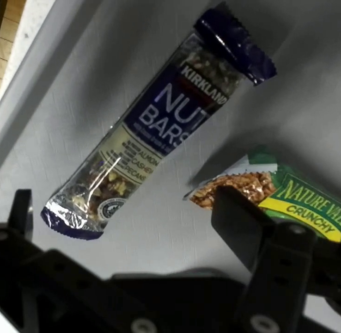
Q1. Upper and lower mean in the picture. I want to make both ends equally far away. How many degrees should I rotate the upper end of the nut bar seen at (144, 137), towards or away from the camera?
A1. Turn it 15 deg away from the camera

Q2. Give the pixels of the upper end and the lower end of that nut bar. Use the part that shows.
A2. (246, 21) and (59, 235)

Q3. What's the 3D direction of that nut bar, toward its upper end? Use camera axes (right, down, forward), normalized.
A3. x=0.66, y=-0.72, z=-0.24

